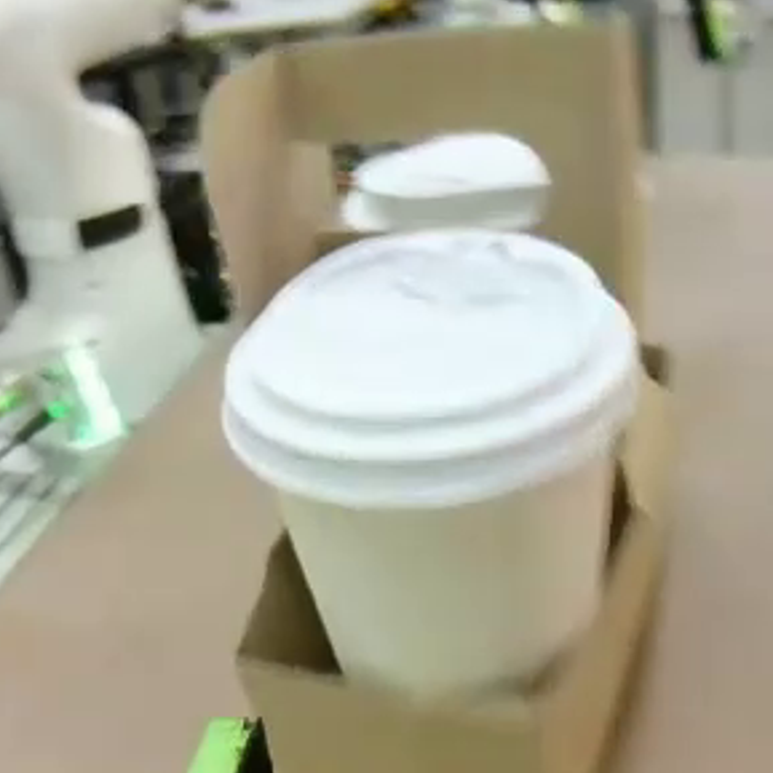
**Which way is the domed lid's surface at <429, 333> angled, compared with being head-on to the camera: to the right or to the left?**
to the left

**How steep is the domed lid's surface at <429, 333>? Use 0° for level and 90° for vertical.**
11°

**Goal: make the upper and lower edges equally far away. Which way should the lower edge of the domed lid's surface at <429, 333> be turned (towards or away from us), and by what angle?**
turn it 51° away from us

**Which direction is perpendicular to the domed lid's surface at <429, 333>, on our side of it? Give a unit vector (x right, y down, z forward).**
[-0.16, -0.74, -0.66]

